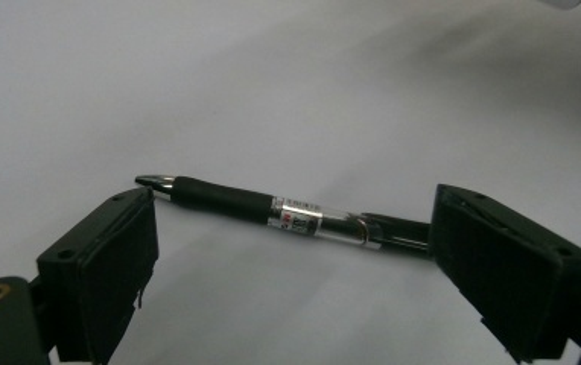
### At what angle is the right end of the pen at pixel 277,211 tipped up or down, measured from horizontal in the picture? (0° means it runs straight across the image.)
12 degrees down

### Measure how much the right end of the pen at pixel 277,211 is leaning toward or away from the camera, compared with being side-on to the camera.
4 degrees away from the camera

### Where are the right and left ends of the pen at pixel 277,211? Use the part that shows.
427,243 and 135,181

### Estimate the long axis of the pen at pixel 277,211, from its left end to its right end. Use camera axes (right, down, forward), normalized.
x=0.98, y=0.21, z=0.07

